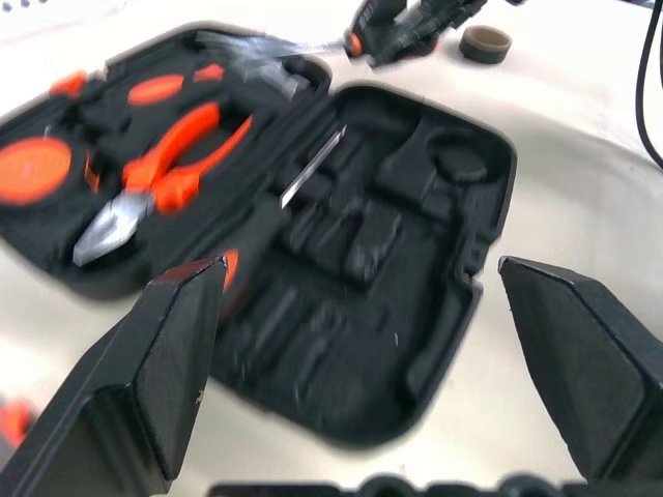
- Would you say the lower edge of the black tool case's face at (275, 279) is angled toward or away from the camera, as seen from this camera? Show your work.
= Normal (right, down, forward): [0.18, -0.55, -0.82]
Result: Toward.
